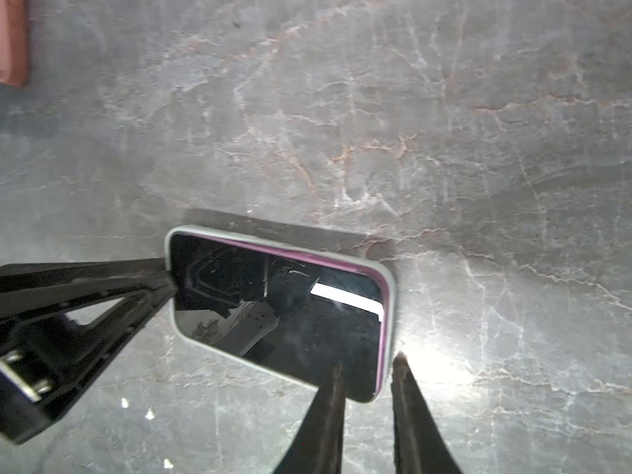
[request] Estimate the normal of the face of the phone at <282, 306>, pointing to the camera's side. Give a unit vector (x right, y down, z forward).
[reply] x=-0.46, y=0.20, z=-0.86
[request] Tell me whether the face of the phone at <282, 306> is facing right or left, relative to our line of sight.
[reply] left
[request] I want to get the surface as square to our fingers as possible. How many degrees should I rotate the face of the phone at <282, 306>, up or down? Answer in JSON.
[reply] {"turn": "down", "degrees": 18}
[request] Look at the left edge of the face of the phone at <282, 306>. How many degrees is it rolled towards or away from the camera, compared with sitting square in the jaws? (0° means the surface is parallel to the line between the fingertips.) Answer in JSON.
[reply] {"direction": "away", "degrees": 18}
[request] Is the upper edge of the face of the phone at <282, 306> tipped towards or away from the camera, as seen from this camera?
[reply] towards
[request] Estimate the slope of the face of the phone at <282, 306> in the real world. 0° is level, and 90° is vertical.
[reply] 1 degree
